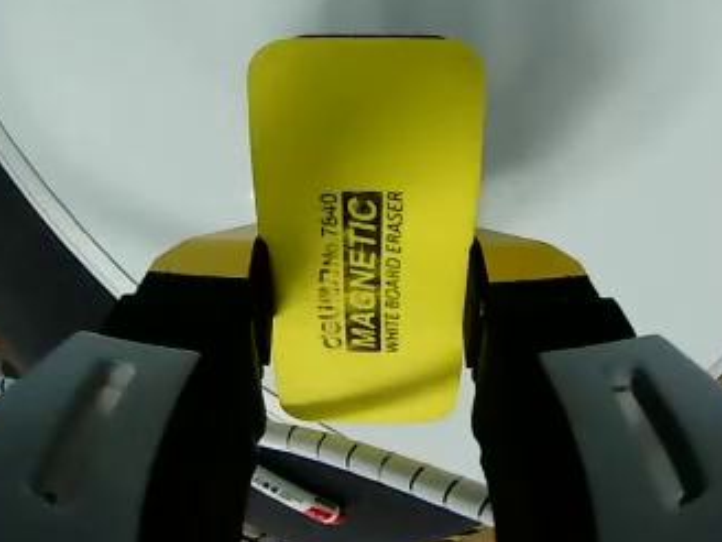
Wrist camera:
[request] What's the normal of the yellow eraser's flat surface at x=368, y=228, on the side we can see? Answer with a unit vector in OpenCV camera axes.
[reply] [-0.05, 0.46, -0.88]
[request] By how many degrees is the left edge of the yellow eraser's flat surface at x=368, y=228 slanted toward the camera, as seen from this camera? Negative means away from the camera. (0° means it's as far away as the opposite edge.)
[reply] -2
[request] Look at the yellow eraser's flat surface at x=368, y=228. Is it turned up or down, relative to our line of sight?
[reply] down
